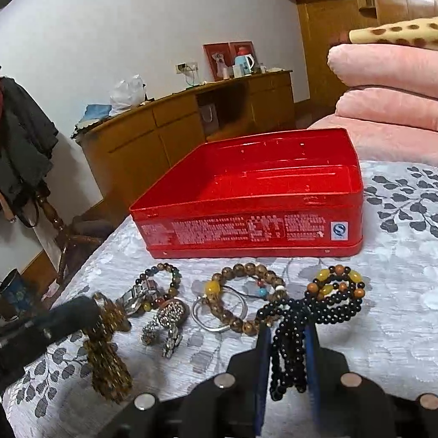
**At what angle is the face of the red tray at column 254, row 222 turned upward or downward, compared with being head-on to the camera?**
35 degrees downward

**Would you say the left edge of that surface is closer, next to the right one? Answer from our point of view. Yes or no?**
No

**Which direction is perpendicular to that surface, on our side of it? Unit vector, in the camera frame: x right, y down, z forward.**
x=-0.33, y=0.55, z=-0.77

